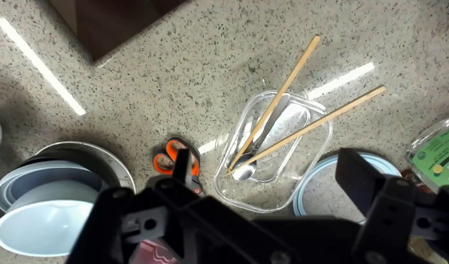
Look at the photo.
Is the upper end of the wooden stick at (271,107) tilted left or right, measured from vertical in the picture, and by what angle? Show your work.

Ends: upper (319,35); lower (228,170)
Result: 34° right

